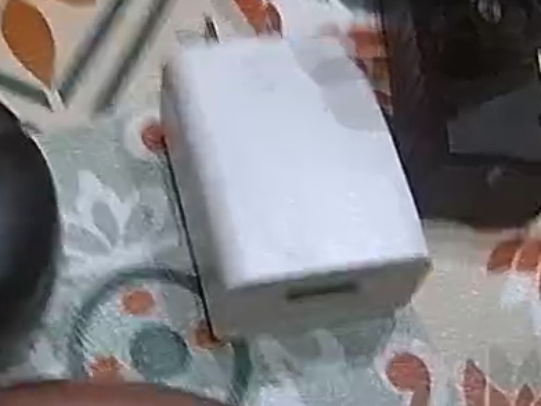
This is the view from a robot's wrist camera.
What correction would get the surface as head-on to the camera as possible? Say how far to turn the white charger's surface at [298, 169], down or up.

Turn it 33 deg down.

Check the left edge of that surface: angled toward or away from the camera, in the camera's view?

Toward the camera.

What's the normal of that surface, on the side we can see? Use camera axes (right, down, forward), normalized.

[0.15, -0.51, -0.85]

